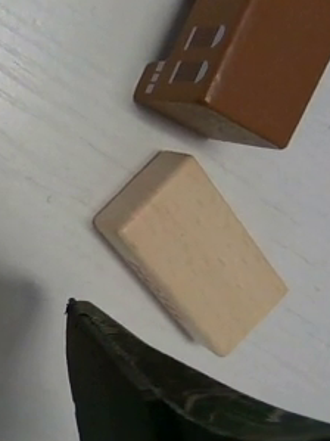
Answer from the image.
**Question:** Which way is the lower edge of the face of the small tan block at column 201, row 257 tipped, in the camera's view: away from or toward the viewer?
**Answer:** away

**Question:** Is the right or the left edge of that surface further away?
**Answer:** right

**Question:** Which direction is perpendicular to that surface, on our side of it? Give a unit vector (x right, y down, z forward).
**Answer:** (0.55, 0.22, -0.81)

